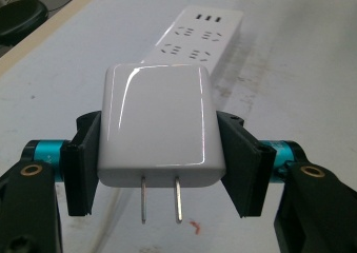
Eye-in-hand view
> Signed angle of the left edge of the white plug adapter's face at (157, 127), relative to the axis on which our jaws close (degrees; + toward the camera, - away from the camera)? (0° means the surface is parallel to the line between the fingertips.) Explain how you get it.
Normal (right, down, forward): (0.11, -0.50, -0.86)
Line between the fingertips: (0.98, 0.00, 0.18)
Result: -3
